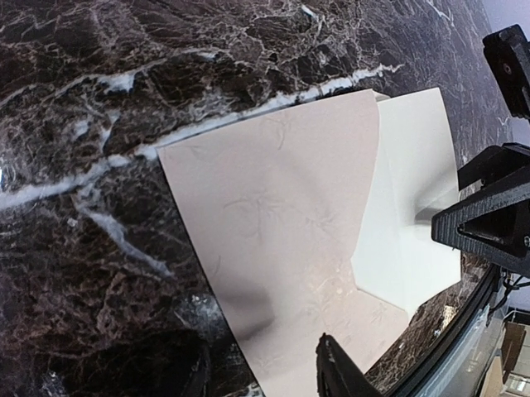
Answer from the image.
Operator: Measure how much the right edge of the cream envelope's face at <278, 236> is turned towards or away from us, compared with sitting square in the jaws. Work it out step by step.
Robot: Normal (right, down, forward): (0.52, 0.03, -0.86)
Line between the fingertips: (1.00, -0.02, 0.01)
Result: away by 30 deg
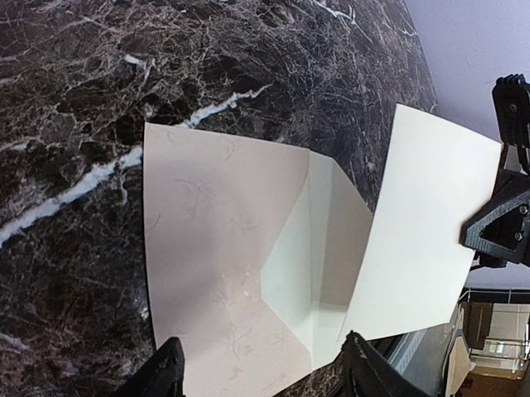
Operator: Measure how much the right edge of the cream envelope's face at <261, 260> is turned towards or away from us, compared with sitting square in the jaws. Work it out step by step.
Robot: Normal (right, down, forward): (0.68, -0.07, -0.73)
Line between the fingertips: (1.00, -0.02, 0.01)
Result: away by 42 deg
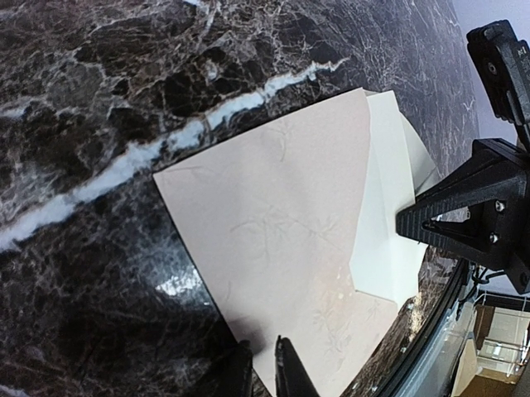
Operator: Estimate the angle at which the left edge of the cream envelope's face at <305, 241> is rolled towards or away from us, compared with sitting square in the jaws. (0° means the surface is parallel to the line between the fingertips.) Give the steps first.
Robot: Normal (right, down, forward): (0.62, 0.04, -0.78)
Line between the fingertips: (1.00, -0.02, 0.01)
Result: towards by 38 deg
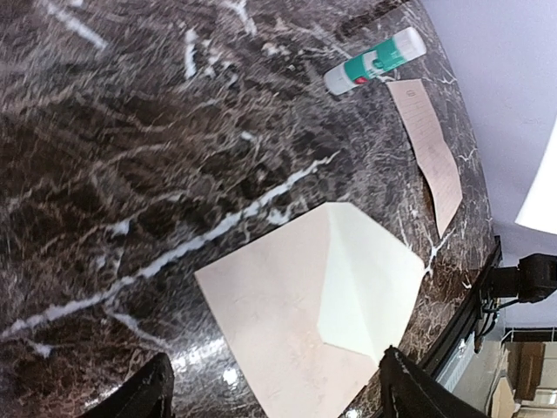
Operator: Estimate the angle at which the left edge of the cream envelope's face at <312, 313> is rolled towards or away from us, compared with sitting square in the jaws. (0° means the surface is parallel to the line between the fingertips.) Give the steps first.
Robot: Normal (right, down, forward): (0.61, -0.14, -0.78)
Line between the fingertips: (1.00, -0.02, 0.01)
Result: towards by 37 deg
